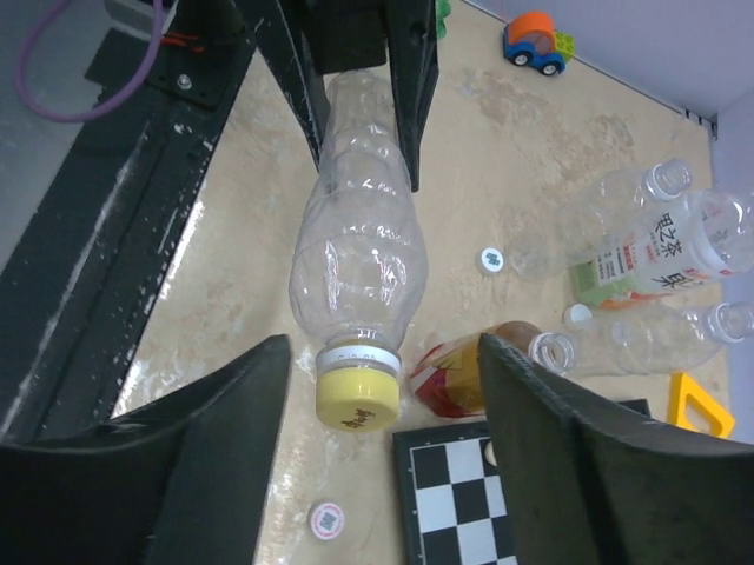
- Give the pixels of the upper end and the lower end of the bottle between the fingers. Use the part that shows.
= x=365, y=71 and x=355, y=431
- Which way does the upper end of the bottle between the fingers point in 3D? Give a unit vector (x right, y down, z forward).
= x=0.01, y=-0.85, z=0.53
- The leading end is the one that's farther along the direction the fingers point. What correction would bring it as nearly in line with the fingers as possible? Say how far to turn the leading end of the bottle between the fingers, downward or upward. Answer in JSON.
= {"turn": "down", "degrees": 9}
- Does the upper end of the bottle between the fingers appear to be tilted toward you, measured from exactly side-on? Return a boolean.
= False
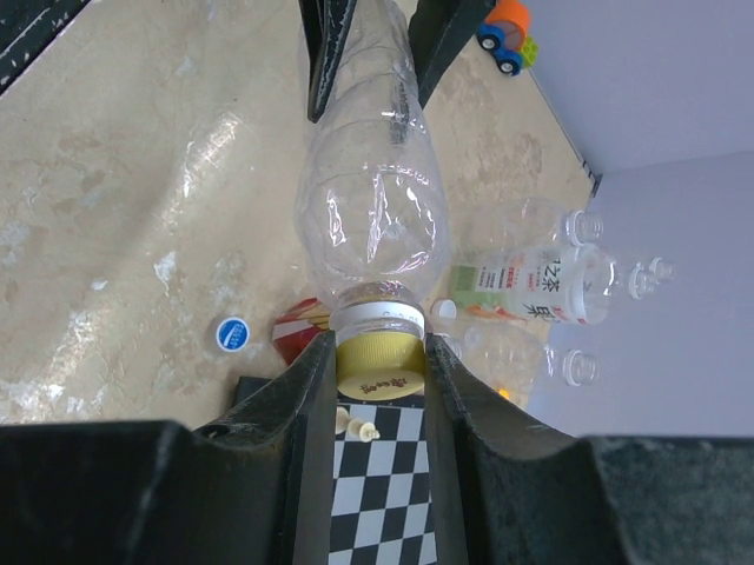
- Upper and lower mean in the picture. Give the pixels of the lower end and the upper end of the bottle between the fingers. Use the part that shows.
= x=374, y=399 and x=375, y=0
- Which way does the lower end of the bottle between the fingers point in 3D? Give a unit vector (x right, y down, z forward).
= x=0.00, y=0.92, z=-0.40
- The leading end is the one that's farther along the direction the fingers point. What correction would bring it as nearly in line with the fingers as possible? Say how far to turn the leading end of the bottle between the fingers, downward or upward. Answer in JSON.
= {"turn": "down", "degrees": 17}
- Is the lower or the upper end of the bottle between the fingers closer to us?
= The lower end
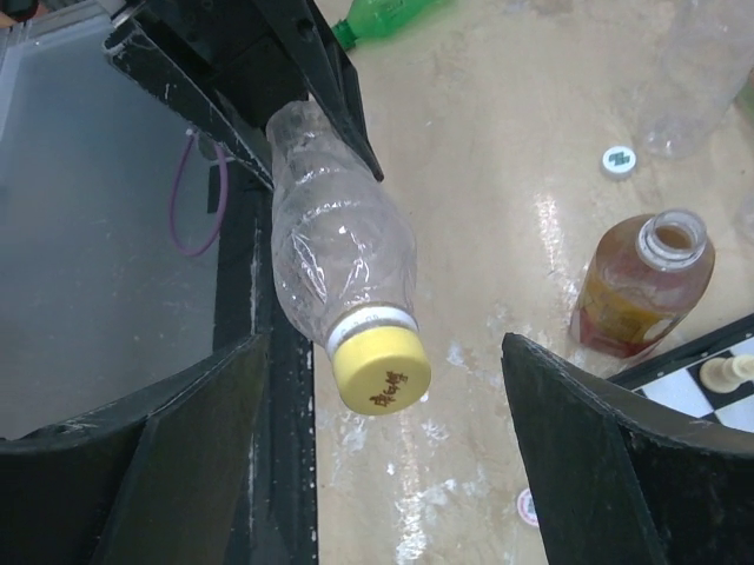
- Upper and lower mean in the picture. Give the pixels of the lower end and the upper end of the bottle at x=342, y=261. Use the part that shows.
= x=393, y=411 and x=290, y=103
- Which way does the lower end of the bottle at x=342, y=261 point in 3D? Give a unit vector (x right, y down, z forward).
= x=0.28, y=0.72, z=-0.64
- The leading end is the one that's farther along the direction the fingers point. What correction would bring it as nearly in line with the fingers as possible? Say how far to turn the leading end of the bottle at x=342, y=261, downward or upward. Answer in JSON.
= {"turn": "up", "degrees": 1}
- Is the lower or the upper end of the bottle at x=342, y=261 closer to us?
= The lower end
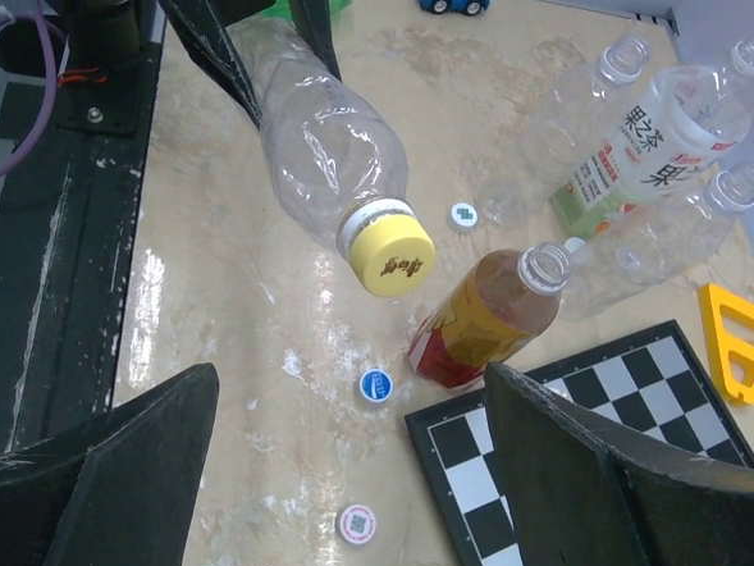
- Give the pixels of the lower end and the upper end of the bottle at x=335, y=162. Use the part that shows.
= x=409, y=290 and x=248, y=14
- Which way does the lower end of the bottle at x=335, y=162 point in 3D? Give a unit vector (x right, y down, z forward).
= x=0.41, y=0.75, z=-0.51
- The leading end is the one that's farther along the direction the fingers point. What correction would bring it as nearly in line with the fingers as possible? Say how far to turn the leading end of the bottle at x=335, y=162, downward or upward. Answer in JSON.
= {"turn": "down", "degrees": 8}
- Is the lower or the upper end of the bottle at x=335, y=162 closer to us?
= The lower end
